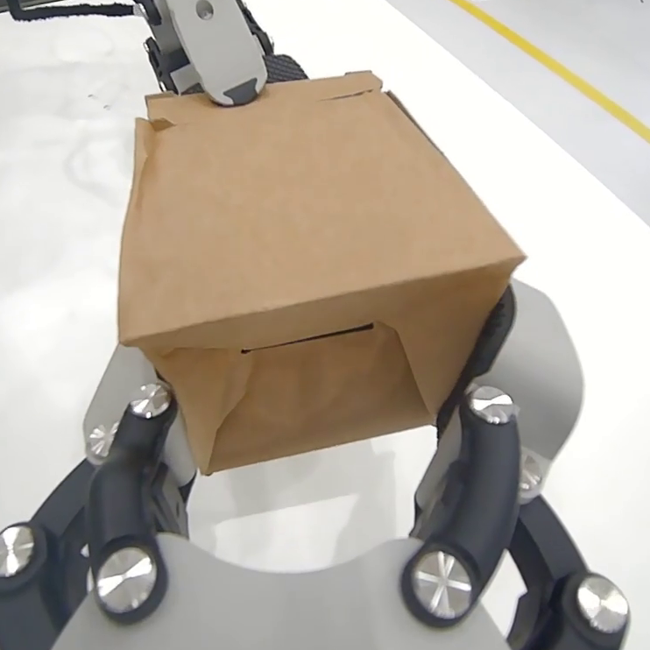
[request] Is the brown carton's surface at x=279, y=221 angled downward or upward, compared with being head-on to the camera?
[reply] Up
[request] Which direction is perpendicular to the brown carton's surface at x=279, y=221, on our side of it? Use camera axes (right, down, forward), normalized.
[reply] x=-0.04, y=-0.58, z=-0.81
